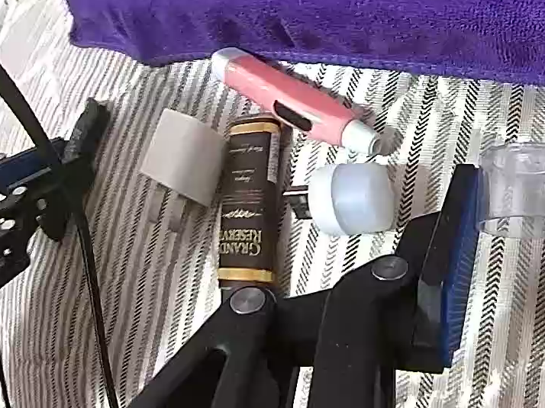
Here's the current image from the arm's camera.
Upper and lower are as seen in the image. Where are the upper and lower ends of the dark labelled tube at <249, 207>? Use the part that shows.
<258, 113> and <247, 301>
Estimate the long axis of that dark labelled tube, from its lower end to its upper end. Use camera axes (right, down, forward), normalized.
[0.08, -0.96, 0.27]
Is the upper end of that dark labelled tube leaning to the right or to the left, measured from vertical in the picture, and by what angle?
3 degrees right.
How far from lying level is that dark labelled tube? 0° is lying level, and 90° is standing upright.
0 degrees.
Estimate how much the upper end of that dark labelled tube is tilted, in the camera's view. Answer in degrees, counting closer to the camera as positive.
-16
